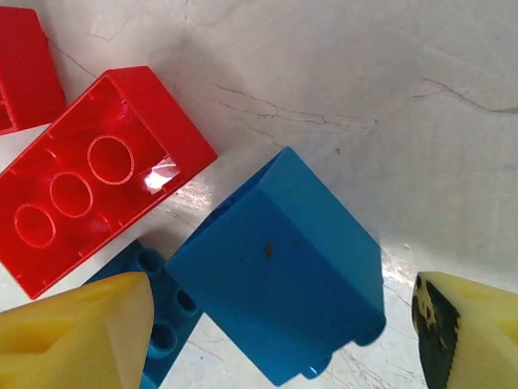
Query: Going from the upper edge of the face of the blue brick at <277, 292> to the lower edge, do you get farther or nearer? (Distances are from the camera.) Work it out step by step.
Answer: Normal (right, down, forward): (-0.24, 0.36, -0.90)
Result: farther
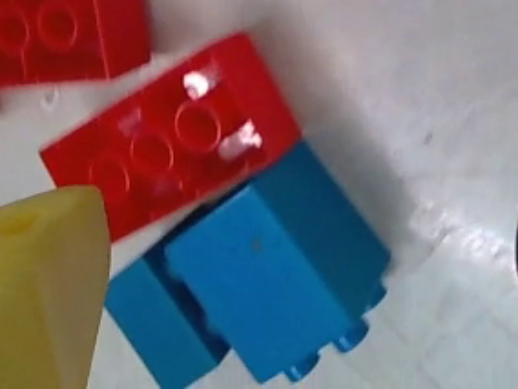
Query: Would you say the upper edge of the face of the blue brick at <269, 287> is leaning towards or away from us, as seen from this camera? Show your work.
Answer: Normal (right, down, forward): (-0.40, 0.38, -0.84)
Result: towards us
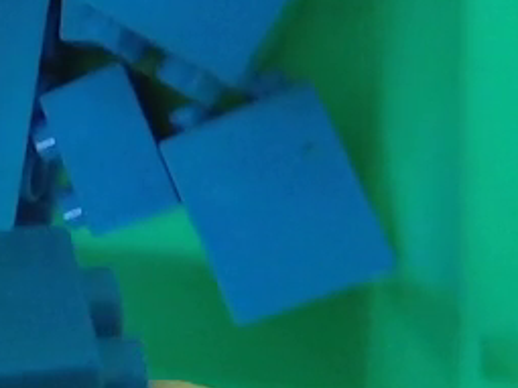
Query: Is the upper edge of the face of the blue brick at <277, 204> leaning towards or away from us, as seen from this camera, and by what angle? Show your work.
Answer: Normal (right, down, forward): (-0.04, 0.05, -1.00)
Result: 4° towards us
